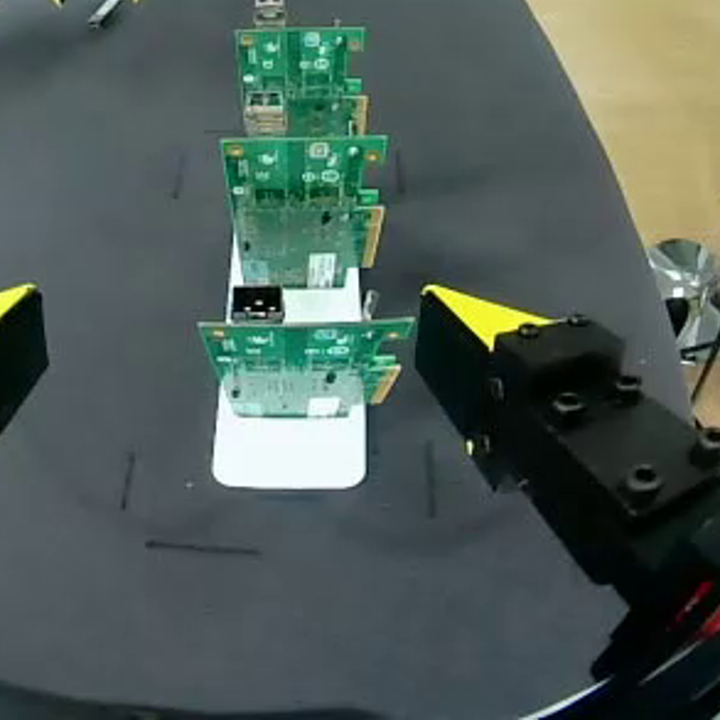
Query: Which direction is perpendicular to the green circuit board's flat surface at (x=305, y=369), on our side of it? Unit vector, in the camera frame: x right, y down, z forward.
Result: (0.06, 0.94, -0.33)
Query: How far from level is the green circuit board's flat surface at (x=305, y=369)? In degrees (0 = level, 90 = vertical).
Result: 90 degrees
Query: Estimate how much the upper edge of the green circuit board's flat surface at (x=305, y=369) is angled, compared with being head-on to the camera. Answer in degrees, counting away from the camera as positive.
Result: -72
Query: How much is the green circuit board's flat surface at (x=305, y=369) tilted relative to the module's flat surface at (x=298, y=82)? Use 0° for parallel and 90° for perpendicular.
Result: 1 degree
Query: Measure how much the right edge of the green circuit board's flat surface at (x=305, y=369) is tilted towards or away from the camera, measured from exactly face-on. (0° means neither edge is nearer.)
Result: 0 degrees
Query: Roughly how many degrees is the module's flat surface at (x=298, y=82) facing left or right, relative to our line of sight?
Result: 2 degrees right
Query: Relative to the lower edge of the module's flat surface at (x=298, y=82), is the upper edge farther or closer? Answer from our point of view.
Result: closer
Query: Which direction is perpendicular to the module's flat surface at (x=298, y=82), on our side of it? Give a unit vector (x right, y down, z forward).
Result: (0.07, 0.94, -0.34)
